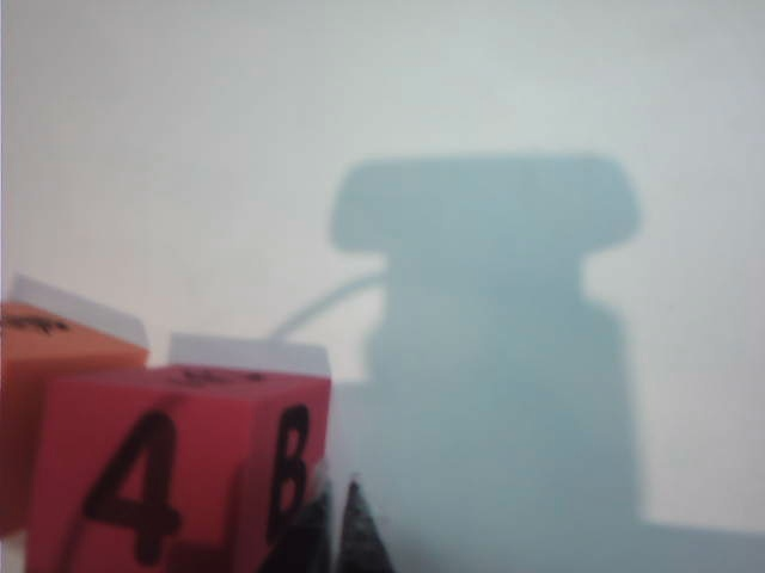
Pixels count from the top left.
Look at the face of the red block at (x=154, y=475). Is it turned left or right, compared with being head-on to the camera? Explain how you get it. Normal (right, down, forward): x=-0.20, y=-0.07, z=-0.98
Result: left
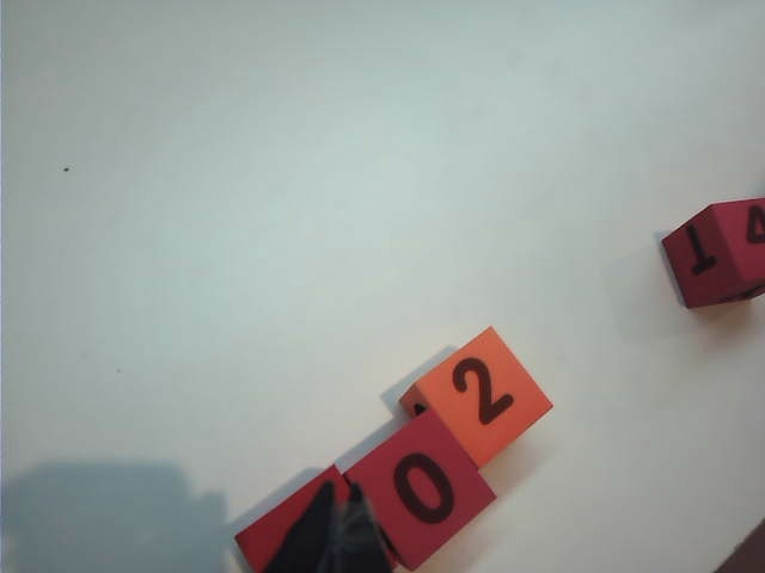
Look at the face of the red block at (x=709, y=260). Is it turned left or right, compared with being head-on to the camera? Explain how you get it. Normal (right, down, forward): x=-0.97, y=0.14, z=-0.22
Result: left
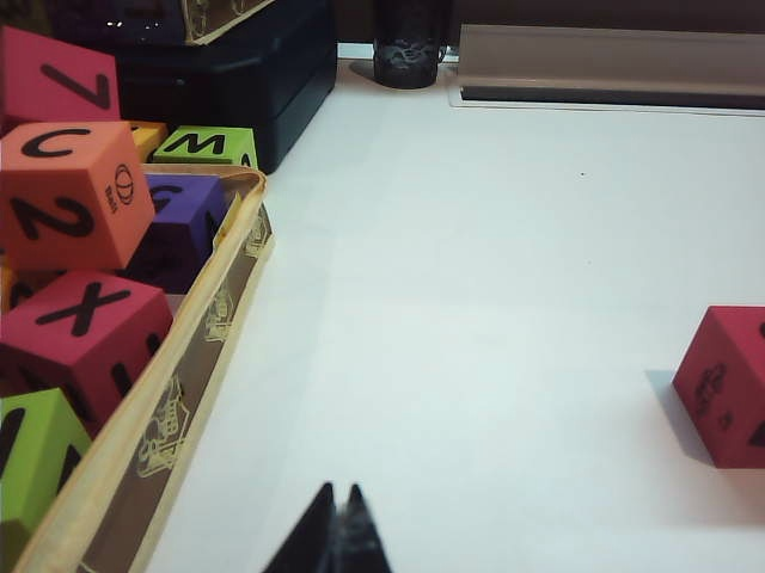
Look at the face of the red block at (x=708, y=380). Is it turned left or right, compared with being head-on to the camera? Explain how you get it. Normal (right, down, forward): x=-1.00, y=0.01, z=0.01
Result: left
